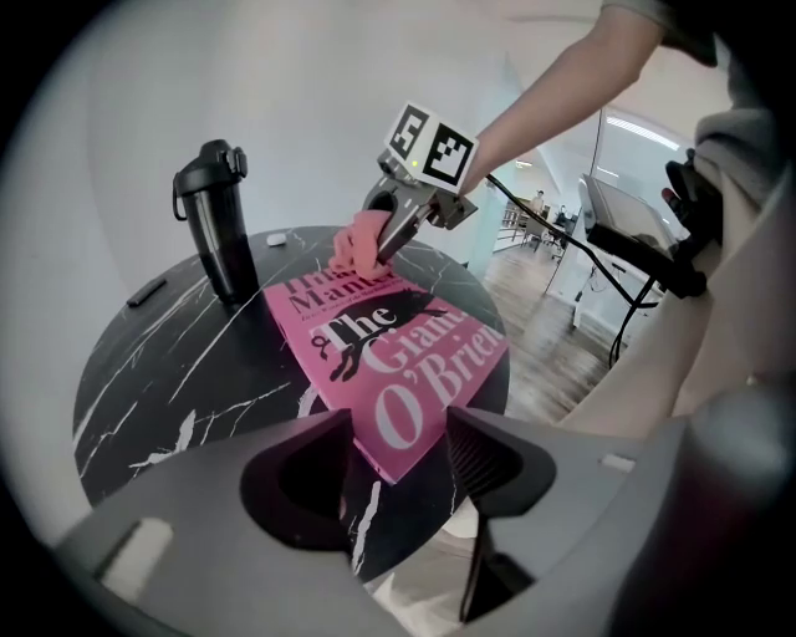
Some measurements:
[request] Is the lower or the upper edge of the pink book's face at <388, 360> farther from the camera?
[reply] The upper edge
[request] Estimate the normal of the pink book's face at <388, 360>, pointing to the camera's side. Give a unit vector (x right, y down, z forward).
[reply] [0.09, -0.77, -0.63]
